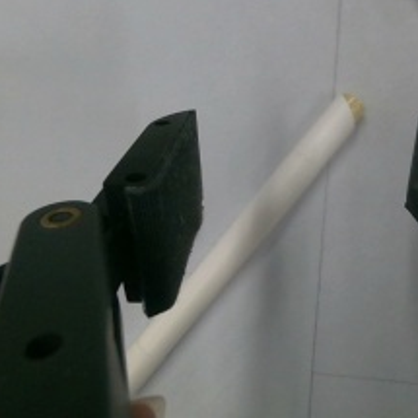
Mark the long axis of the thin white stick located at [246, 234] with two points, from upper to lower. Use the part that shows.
[356, 99] and [123, 383]
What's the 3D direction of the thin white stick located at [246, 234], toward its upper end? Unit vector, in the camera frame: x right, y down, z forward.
x=0.62, y=-0.77, z=-0.15
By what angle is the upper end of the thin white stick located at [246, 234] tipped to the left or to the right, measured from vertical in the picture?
Right by 40 deg
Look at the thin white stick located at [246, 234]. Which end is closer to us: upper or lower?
Upper
